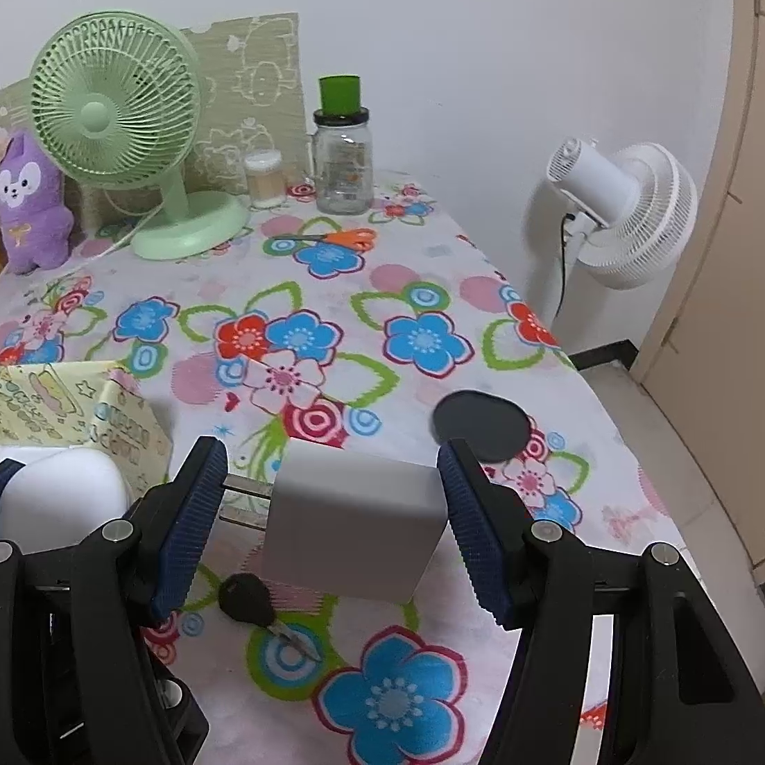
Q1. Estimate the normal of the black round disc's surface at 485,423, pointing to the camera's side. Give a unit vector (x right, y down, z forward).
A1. [-0.04, -0.62, -0.78]

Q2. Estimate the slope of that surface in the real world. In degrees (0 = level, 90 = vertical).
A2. 5 degrees

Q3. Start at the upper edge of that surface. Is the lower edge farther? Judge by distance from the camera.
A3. no

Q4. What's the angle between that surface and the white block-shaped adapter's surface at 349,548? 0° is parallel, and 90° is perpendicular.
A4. 62 degrees

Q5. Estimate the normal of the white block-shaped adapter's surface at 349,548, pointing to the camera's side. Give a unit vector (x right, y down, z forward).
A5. [0.01, 0.40, -0.92]

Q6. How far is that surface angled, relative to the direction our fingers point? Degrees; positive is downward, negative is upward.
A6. 3

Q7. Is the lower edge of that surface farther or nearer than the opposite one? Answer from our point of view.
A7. farther

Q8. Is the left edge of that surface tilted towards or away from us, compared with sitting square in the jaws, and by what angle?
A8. away from us by 6 degrees

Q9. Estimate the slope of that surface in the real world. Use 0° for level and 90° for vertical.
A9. 65 degrees

